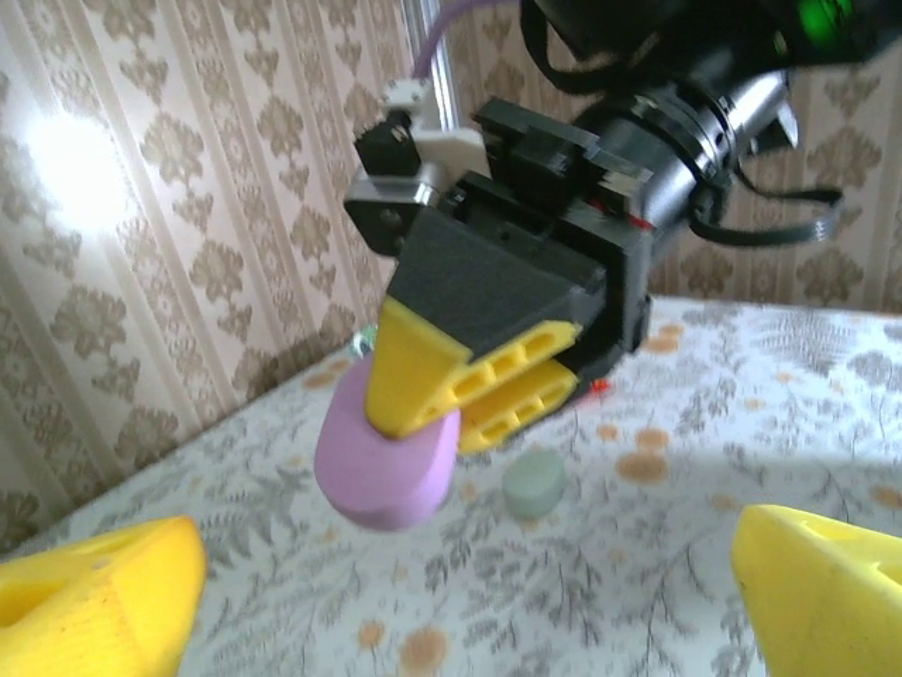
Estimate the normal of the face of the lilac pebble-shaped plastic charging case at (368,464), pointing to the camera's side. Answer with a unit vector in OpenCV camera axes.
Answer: x=-0.23, y=-0.54, z=-0.81
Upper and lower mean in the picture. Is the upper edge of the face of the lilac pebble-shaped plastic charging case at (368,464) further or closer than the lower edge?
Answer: Further.
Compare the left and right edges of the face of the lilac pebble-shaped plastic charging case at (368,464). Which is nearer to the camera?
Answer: Right.
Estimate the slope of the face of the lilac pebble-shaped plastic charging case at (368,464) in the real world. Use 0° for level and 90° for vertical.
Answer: 31°.
